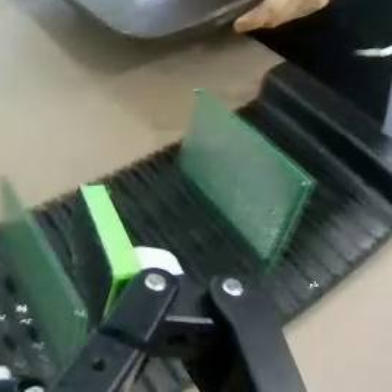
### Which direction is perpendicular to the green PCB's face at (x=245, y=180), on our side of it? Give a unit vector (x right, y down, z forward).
(-0.77, 0.28, -0.57)

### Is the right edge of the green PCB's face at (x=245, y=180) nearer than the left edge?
yep

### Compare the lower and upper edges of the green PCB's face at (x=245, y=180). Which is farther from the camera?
lower

